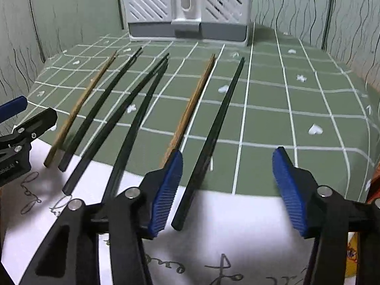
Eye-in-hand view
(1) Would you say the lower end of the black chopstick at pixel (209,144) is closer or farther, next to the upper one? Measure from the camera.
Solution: Closer.
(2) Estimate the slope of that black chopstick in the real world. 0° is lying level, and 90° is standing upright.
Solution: 1 deg.
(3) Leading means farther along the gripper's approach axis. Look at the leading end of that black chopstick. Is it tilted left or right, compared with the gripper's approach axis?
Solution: Right.
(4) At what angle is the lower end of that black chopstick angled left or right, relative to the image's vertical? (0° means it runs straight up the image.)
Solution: Left by 22 deg.
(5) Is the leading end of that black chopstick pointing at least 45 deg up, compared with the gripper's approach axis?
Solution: No.
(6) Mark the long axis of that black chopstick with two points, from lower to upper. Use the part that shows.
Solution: (175,230) and (244,57)
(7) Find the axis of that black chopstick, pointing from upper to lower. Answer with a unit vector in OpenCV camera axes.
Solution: x=-0.36, y=0.73, z=-0.58
